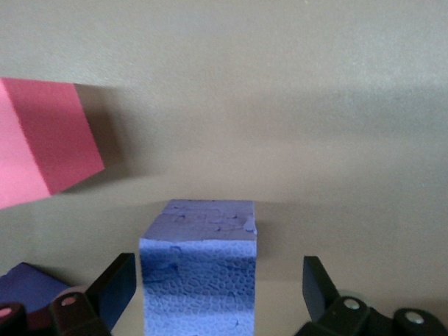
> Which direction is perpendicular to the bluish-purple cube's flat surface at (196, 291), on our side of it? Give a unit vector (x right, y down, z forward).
[-0.07, 0.23, -0.97]
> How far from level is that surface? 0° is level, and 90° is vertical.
0 deg
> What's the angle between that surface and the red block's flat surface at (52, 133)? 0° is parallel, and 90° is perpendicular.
89 deg
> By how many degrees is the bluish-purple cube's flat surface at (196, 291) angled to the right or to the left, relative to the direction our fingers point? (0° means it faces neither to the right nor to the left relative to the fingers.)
1 deg to the left
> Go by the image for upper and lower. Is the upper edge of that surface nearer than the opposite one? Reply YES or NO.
YES
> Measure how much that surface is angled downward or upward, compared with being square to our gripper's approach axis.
7 deg downward
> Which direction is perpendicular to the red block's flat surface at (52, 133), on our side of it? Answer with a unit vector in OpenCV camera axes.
[0.96, -0.24, -0.11]
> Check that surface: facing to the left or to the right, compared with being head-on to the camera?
to the right
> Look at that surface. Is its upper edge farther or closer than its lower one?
farther
